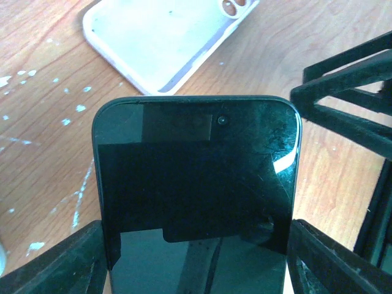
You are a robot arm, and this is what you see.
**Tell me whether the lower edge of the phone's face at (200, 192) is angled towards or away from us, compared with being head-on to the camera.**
Away.

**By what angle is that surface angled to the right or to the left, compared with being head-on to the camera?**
Right by 4 degrees.

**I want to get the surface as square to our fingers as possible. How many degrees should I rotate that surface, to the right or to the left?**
Turn it left by 4 degrees.

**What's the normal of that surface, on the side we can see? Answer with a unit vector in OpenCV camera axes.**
[0.05, 0.22, -0.97]

